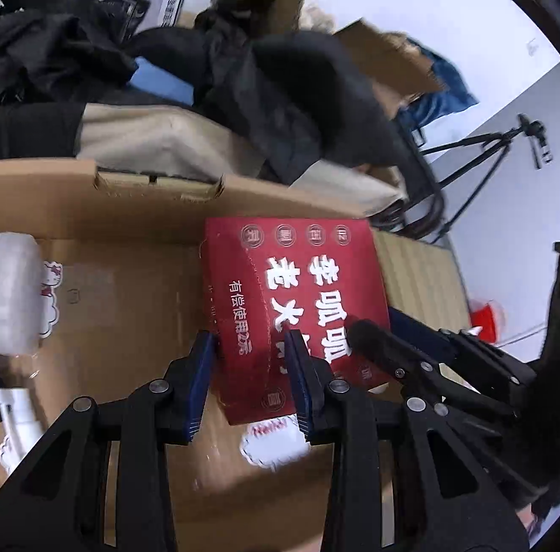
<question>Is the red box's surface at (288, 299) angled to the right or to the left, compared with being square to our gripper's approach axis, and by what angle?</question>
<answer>right by 18 degrees</answer>
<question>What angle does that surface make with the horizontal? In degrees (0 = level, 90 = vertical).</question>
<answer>13 degrees</answer>
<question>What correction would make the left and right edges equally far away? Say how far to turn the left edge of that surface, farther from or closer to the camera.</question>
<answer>turn it farther from the camera by 25 degrees</answer>
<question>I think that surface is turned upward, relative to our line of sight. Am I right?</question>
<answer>yep</answer>
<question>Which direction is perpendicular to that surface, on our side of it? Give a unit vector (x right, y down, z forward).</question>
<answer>x=0.39, y=-0.25, z=-0.89</answer>
